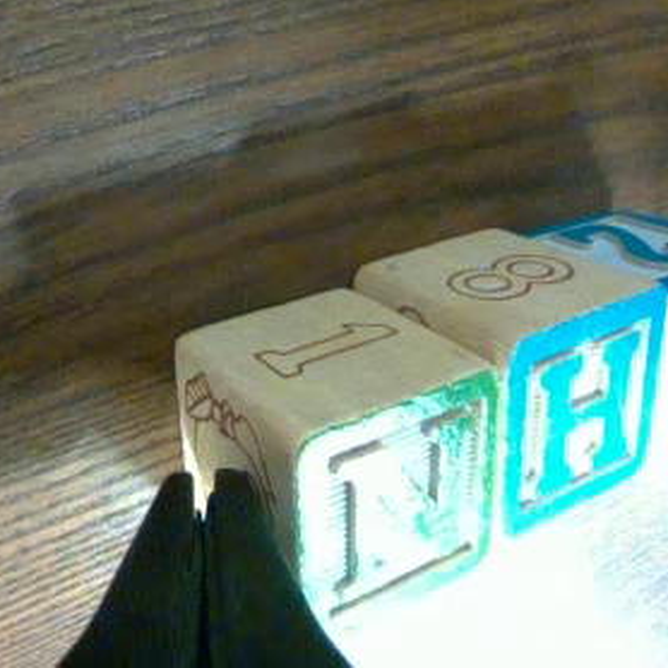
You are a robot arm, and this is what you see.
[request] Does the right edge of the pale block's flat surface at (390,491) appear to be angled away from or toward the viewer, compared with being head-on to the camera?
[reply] Away.
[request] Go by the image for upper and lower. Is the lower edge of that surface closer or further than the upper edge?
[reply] Further.
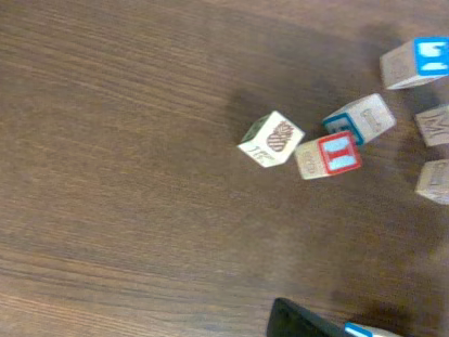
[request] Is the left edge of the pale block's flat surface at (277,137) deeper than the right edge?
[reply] Nope.
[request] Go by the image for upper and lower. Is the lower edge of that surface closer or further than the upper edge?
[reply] Closer.
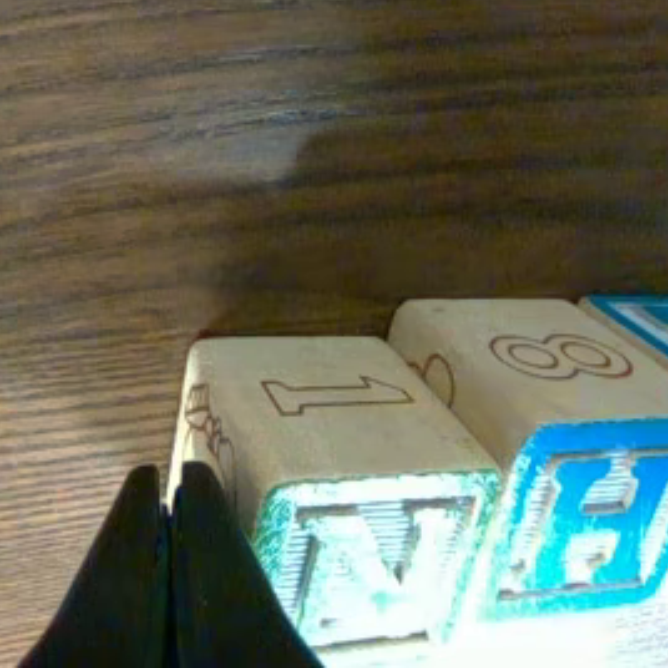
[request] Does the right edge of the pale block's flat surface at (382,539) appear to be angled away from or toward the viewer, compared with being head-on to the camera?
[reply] Away.
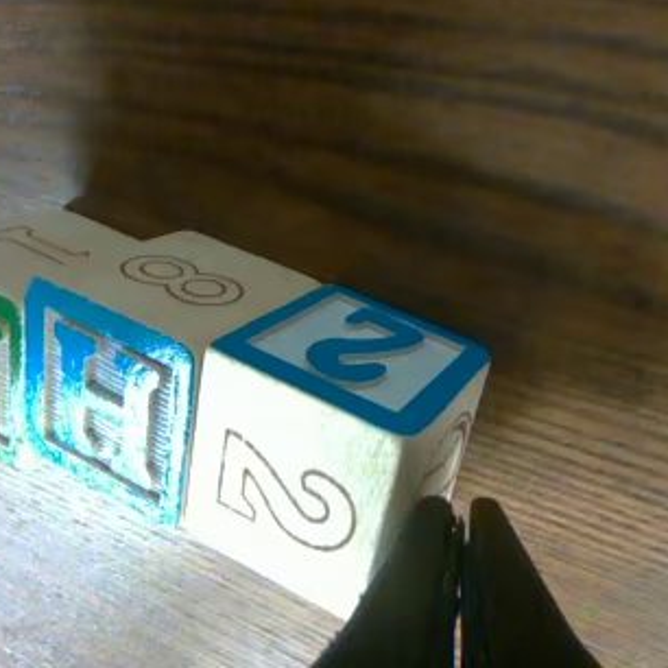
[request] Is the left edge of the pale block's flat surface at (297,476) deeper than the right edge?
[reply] Yep.
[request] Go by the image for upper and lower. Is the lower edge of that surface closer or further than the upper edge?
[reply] Further.
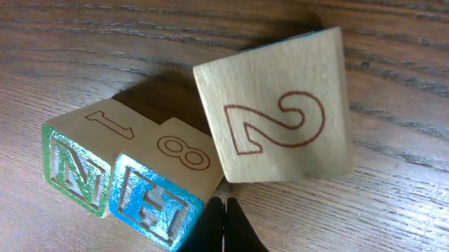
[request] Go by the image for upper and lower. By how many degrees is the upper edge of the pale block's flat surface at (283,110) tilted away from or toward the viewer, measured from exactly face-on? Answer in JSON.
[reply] {"direction": "toward", "degrees": 15}
